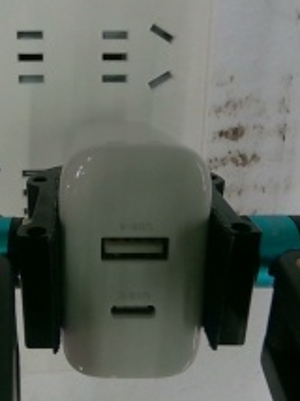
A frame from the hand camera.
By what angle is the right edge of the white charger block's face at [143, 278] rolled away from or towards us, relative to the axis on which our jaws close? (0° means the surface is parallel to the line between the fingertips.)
1 degree away

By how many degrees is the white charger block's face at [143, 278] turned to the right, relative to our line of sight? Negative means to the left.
11

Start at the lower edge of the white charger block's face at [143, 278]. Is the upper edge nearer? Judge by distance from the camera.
yes

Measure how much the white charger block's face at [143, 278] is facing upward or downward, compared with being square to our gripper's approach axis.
7 degrees up

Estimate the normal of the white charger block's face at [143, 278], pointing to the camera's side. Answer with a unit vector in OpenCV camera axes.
x=0.20, y=0.25, z=-0.95

